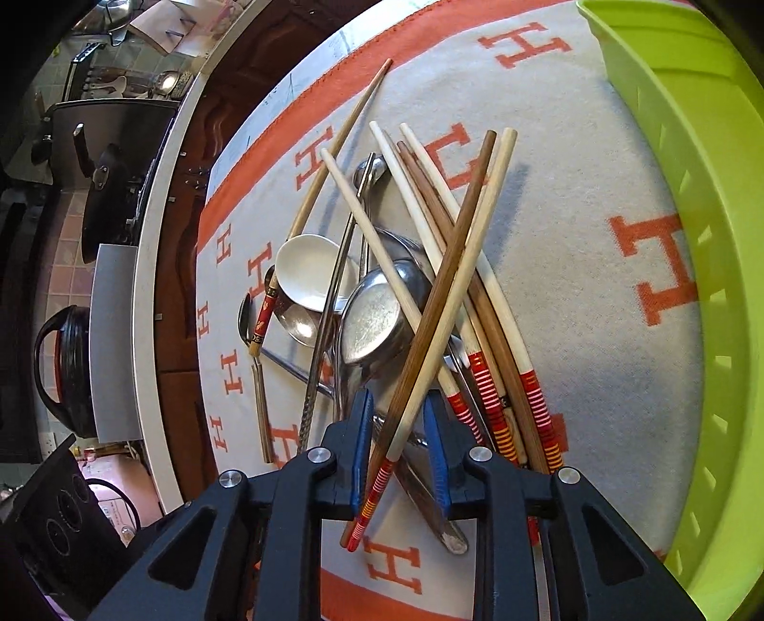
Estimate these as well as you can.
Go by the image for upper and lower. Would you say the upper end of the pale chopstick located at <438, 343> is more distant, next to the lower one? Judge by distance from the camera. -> No
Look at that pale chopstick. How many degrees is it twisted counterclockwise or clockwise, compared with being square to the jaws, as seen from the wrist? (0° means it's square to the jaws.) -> CW by 19°
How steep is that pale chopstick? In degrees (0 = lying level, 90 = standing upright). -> 0°
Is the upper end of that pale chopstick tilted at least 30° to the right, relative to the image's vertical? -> No
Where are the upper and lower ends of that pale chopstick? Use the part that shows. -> <510, 129> and <348, 550>
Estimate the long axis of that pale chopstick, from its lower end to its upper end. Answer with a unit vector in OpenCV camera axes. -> (0.31, -0.93, -0.17)
